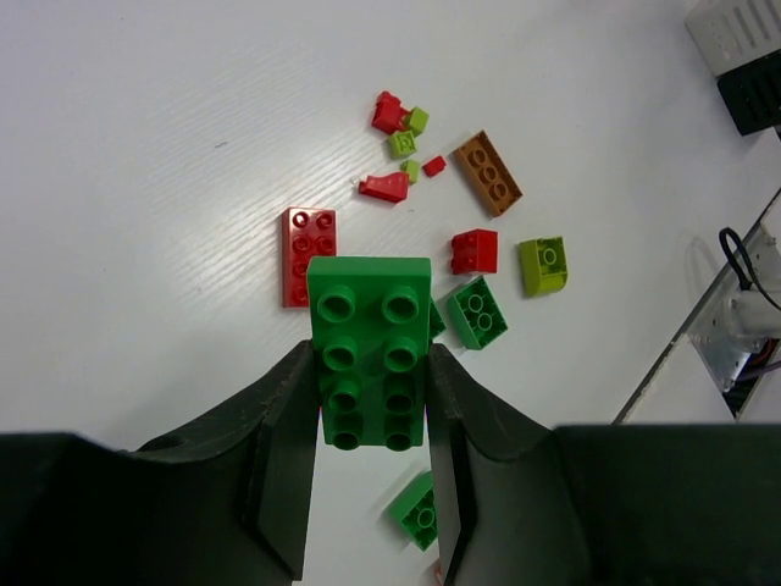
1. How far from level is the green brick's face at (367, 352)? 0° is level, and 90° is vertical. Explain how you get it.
Normal (right, down, forward): (-0.02, 0.50, -0.86)
Up: (0.44, -0.06, -0.90)
Result: 43 deg.
